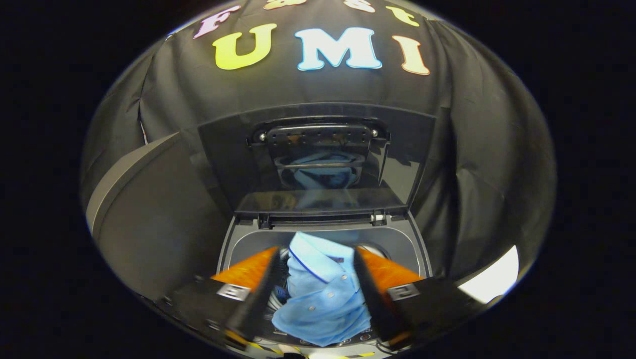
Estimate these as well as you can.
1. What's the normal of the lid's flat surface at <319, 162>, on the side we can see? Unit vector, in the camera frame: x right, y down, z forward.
x=-0.03, y=0.58, z=-0.82
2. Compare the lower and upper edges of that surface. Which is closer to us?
the upper edge
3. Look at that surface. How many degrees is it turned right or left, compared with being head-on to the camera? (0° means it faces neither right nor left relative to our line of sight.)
left by 2°
